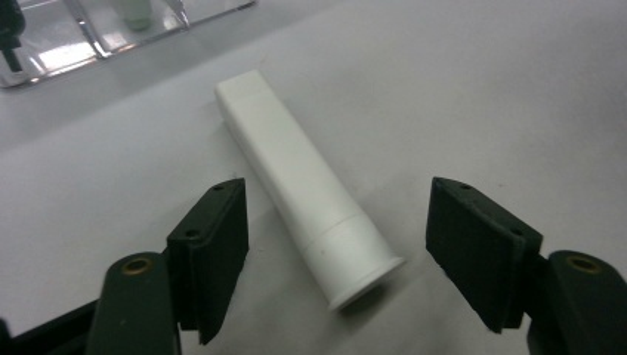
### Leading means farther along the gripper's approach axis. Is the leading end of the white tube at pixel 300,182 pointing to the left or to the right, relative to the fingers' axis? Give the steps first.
Ends: upper 230,77; lower 371,287
Axis, lower to upper (right, down, forward): [-0.52, -0.74, 0.42]
Fingers: [0.00, -0.30, 0.95]
Result: To the left

